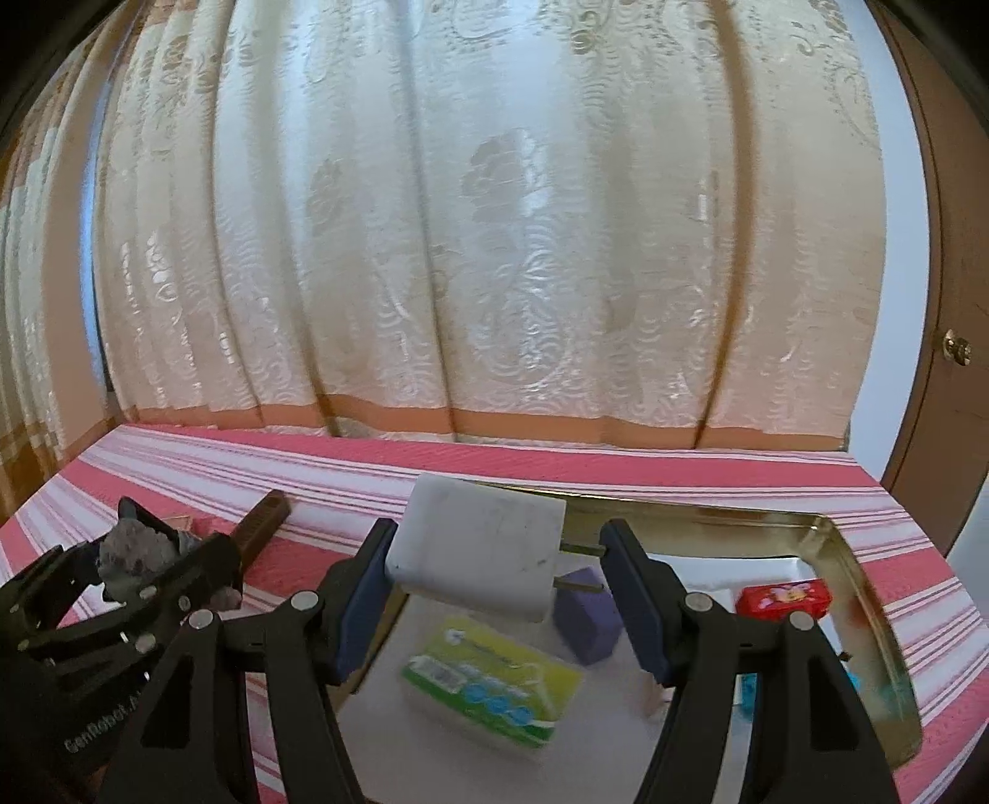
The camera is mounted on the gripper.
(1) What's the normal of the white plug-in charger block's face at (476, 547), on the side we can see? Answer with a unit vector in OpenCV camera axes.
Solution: [0.05, -0.67, -0.74]
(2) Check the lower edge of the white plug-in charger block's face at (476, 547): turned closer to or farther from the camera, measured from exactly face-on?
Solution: closer
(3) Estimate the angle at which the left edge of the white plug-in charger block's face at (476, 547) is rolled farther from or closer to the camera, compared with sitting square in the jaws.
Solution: 3° closer
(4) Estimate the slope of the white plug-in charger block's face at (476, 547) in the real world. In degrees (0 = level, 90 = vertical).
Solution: 26°
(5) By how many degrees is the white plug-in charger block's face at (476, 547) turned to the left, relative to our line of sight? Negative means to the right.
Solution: 0
